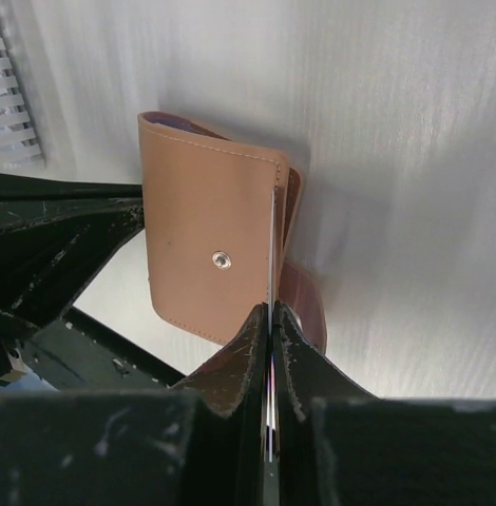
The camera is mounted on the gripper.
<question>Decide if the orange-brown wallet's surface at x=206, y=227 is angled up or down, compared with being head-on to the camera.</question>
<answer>Down</answer>
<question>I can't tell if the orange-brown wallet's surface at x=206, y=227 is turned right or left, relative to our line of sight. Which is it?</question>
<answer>Left</answer>
